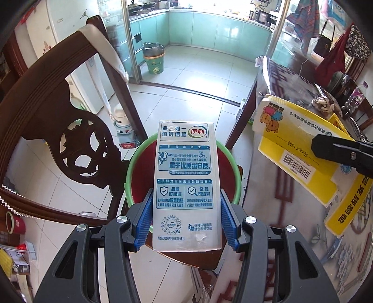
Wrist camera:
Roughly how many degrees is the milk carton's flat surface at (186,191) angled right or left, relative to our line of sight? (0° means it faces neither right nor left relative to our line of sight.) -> right by 4 degrees
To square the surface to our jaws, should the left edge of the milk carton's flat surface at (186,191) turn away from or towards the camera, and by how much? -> turn it away from the camera by 3 degrees
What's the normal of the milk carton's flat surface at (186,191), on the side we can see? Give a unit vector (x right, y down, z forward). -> (0.06, -0.41, -0.91)
